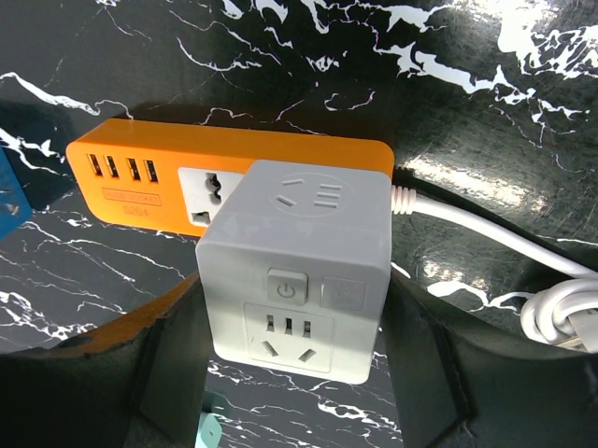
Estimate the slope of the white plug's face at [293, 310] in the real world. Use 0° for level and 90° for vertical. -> 5 degrees
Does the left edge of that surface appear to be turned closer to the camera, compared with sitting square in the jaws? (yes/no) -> No
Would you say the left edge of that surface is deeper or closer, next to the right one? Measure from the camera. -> Deeper
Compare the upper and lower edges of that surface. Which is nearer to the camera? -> Upper
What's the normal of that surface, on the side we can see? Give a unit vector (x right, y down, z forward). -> [-0.19, 0.52, -0.84]
